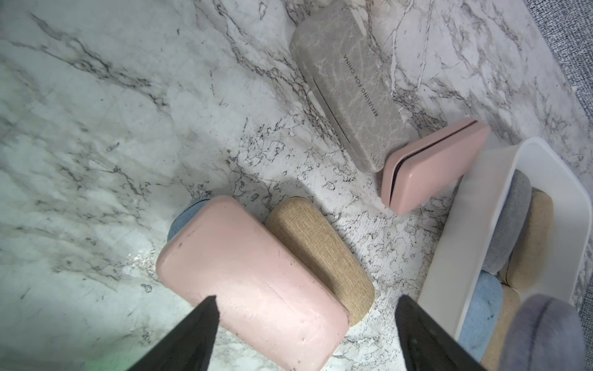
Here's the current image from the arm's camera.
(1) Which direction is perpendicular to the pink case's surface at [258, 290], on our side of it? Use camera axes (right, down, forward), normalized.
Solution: [0.31, 0.06, -0.95]
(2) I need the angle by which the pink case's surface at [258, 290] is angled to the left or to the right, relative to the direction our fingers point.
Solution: right by 21 deg
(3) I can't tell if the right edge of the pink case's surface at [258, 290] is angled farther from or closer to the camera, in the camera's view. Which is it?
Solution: farther
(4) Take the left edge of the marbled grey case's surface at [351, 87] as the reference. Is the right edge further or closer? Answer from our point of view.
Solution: further
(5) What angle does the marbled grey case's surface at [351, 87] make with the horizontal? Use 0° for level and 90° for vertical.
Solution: 0 deg
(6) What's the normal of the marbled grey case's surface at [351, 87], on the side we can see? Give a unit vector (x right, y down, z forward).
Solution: [0.32, 0.04, -0.95]
